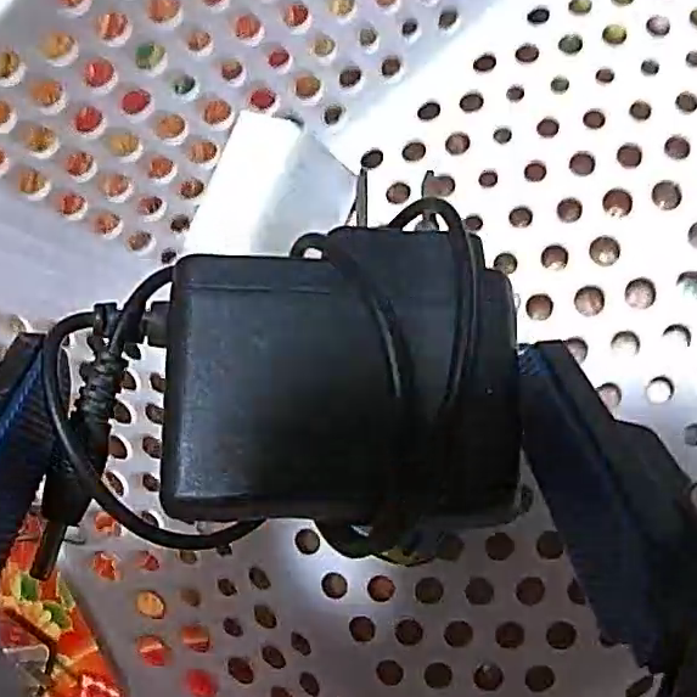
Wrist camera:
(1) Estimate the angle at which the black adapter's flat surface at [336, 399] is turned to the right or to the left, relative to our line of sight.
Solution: 1 degree left.
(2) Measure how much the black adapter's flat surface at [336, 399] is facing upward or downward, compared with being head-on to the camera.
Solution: 0 degrees.
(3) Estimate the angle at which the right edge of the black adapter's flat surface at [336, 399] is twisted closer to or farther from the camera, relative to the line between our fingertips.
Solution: 6 degrees closer.
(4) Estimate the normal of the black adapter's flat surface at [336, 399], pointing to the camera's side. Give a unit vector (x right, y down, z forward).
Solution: [-0.01, -0.07, -1.00]
